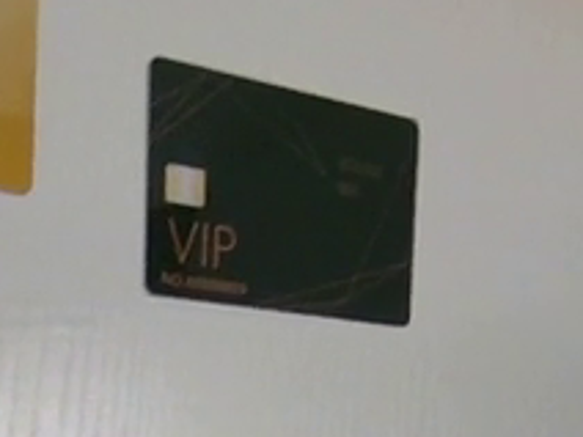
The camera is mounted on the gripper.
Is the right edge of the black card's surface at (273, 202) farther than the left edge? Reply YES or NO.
YES
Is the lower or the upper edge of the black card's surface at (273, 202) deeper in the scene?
the upper edge
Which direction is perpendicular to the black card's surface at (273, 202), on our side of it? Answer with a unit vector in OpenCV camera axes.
x=0.64, y=-0.21, z=-0.74
